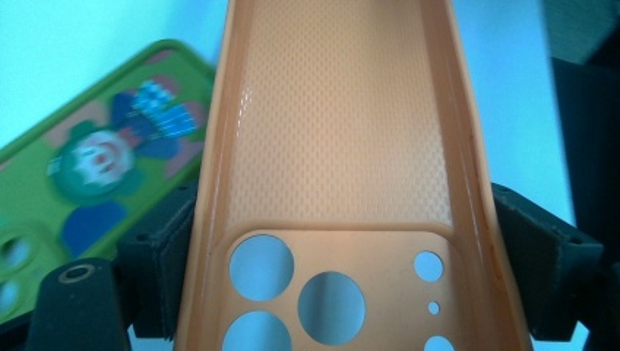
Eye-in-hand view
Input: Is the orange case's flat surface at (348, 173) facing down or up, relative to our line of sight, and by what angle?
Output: Up by 26 degrees
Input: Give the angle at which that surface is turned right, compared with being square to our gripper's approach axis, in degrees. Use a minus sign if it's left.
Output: 0
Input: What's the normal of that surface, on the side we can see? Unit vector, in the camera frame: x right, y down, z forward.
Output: x=0.01, y=-0.43, z=-0.90
